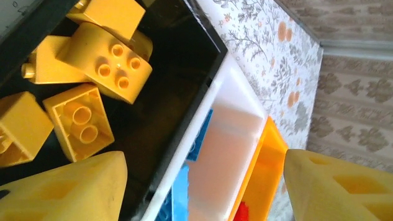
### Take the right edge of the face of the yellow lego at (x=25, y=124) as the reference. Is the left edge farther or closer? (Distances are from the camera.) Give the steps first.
Normal (right, down, forward): x=0.97, y=-0.18, z=-0.17
Result: Closer.

